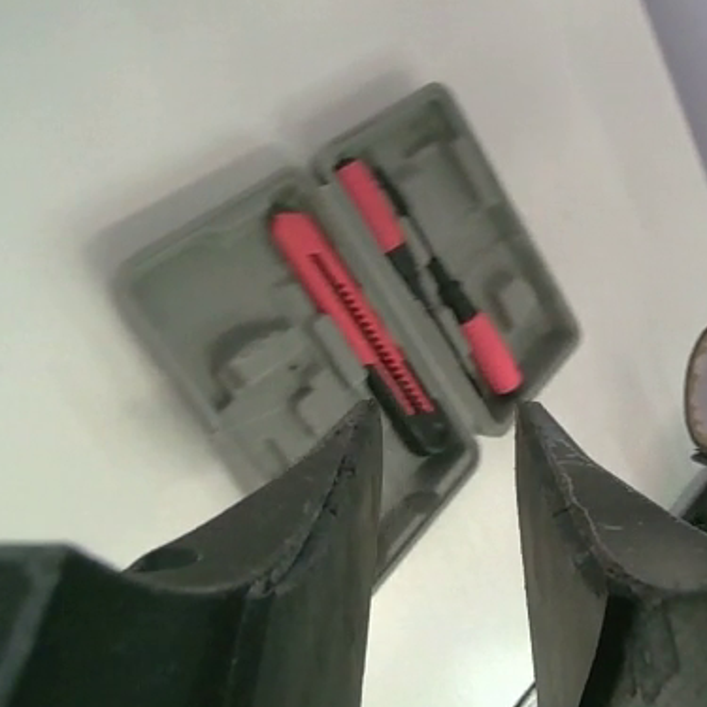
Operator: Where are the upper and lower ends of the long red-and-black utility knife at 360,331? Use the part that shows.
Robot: 279,206 and 439,452
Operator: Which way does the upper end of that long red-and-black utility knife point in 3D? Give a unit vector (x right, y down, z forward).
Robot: x=-0.54, y=-0.82, z=-0.20
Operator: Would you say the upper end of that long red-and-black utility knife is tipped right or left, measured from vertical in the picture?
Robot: left
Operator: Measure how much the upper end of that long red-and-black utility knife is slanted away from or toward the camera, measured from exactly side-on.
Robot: 11° toward
